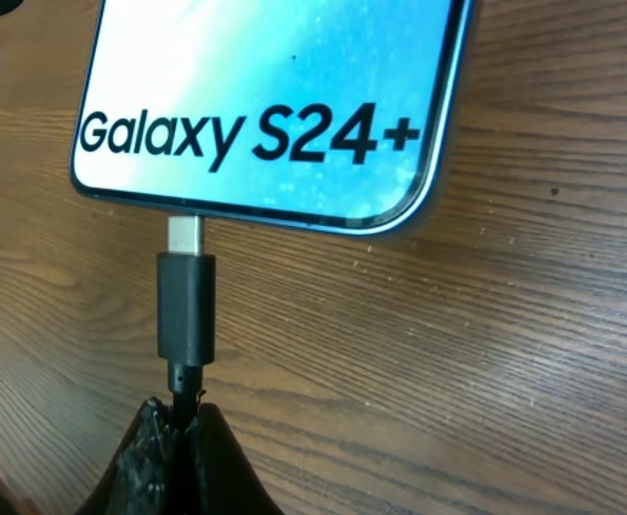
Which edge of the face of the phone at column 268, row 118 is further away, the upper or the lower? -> upper
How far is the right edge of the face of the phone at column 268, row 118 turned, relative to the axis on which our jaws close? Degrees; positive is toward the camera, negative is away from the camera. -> 33
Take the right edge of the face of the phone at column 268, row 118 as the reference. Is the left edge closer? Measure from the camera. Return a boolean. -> false
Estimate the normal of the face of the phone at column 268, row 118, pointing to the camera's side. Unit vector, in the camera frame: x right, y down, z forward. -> [-0.32, -0.10, -0.94]
